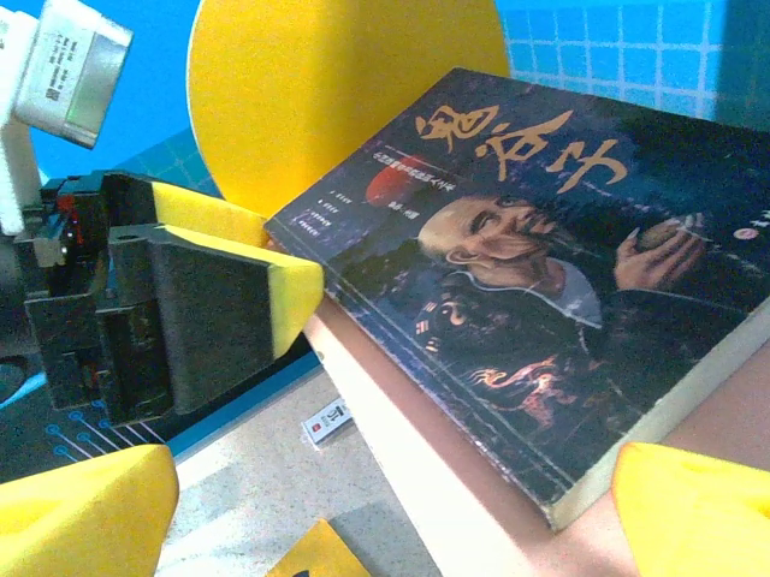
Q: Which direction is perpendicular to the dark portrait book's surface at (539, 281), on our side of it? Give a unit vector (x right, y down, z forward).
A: (-0.39, -0.65, -0.66)
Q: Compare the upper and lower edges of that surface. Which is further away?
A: upper
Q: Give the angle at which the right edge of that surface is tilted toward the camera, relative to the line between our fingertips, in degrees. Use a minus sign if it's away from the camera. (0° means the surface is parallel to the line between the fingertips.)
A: 22
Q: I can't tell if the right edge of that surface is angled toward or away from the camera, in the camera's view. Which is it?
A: toward
